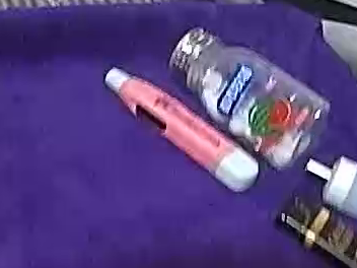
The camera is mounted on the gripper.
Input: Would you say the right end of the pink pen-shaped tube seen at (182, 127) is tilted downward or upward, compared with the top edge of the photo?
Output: down
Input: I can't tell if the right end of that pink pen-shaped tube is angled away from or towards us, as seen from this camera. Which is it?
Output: towards
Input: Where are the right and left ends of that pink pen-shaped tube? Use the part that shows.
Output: (254, 184) and (108, 72)
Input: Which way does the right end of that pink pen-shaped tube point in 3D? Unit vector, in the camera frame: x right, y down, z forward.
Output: x=0.74, y=0.57, z=-0.37
